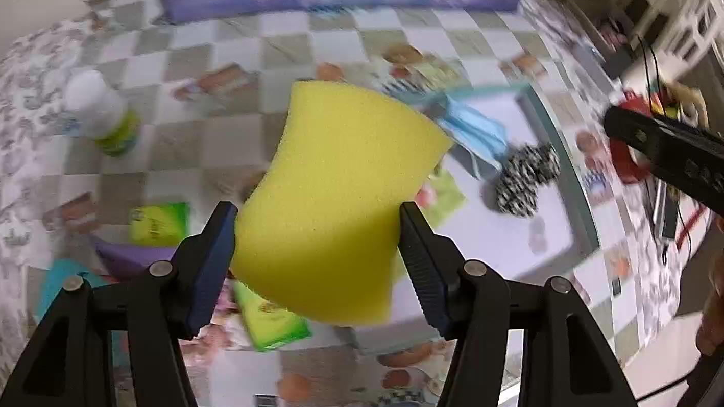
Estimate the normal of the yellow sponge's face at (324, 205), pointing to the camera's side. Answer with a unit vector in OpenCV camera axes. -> x=0.15, y=-0.22, z=-0.96
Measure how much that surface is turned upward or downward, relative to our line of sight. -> Upward by 12 deg.
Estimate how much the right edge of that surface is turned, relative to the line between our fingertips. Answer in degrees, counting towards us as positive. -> 0
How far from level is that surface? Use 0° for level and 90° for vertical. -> 4 deg.
